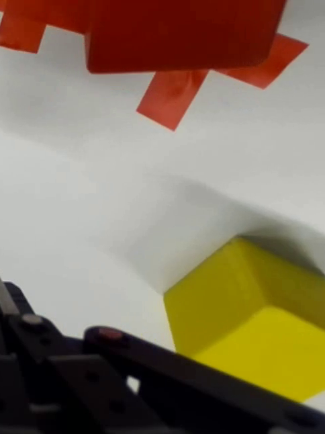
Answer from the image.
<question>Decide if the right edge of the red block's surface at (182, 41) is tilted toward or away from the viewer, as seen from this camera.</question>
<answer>away</answer>
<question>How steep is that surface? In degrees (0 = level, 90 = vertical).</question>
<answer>3°</answer>
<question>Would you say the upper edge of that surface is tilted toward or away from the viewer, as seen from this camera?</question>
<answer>toward</answer>
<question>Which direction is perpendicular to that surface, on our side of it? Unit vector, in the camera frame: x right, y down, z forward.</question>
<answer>[0.14, 0.58, -0.80]</answer>
